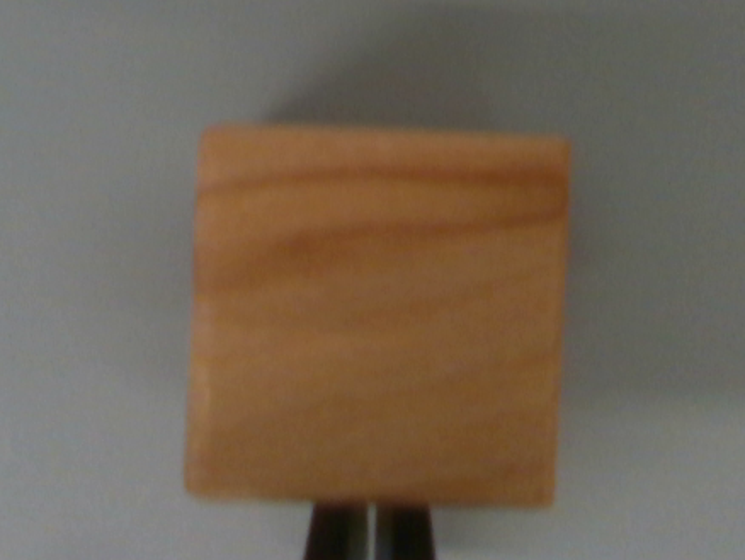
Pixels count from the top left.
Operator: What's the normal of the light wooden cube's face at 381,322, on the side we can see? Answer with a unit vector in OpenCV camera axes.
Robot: x=0.03, y=0.11, z=-0.99
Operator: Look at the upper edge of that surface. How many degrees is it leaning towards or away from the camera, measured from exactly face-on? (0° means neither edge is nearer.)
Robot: Towards the camera by 9 deg.
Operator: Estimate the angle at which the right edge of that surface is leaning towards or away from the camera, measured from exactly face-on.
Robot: Away from the camera by 2 deg.
